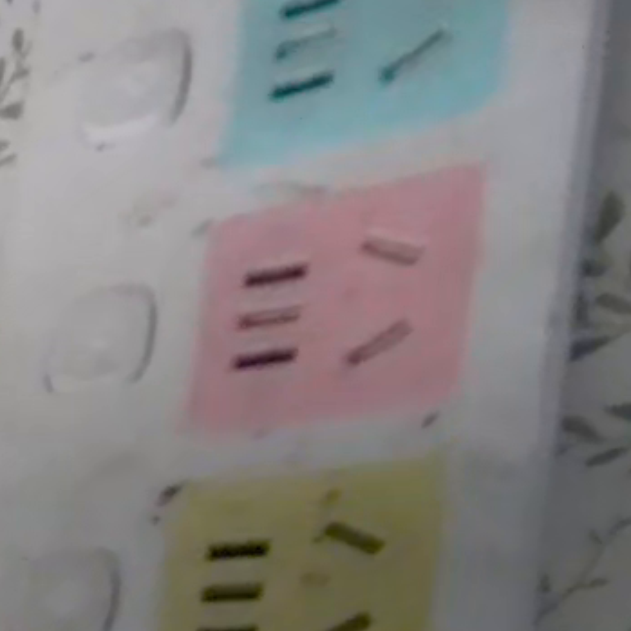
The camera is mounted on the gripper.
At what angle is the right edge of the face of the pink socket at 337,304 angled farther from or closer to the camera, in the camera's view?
2° closer to the camera
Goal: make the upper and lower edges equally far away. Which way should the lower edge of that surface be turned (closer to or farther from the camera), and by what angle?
turn it 32° farther from the camera
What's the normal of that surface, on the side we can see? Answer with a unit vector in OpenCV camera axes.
[-0.04, -0.53, -0.85]
